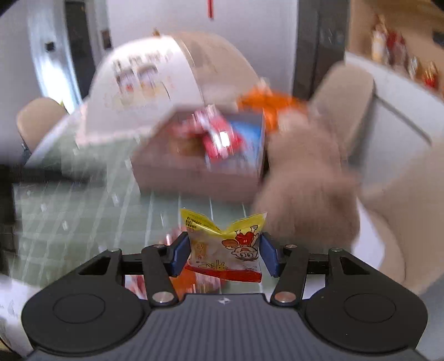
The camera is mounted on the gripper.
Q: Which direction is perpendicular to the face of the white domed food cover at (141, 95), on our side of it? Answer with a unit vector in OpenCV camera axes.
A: [0.01, 0.13, -0.99]
